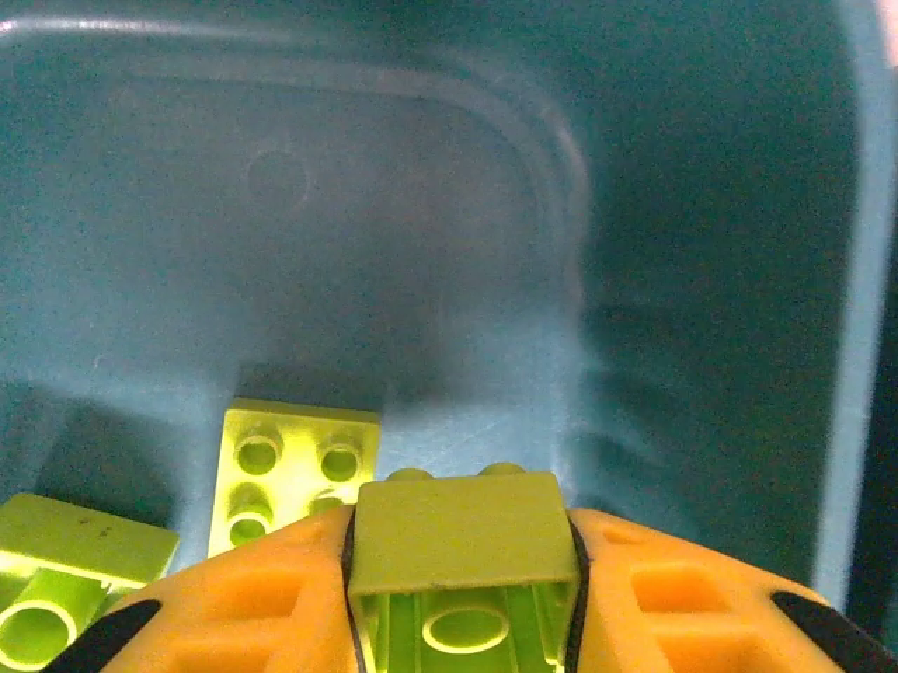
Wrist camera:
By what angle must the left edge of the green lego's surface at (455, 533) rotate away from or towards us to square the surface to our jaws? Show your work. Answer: Normal (right, down, forward): (-0.02, -0.83, -0.56)
Line between the fingertips: (1.00, -0.02, -0.02)
Result: Turn it 1° away from us
